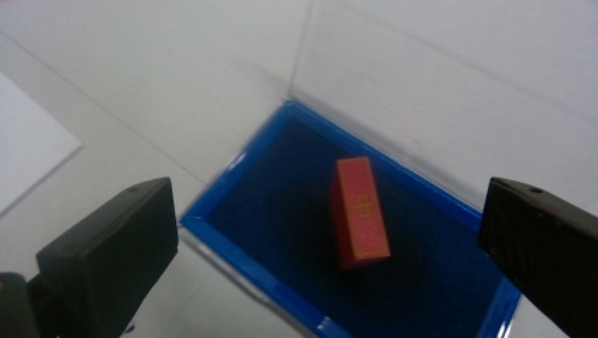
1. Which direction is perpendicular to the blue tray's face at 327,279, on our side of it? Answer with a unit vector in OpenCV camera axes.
(0.01, -0.40, -0.91)
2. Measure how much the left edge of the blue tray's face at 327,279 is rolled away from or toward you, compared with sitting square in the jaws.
0 deg
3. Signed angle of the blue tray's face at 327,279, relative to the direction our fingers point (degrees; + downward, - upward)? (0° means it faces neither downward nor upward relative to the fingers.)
-42
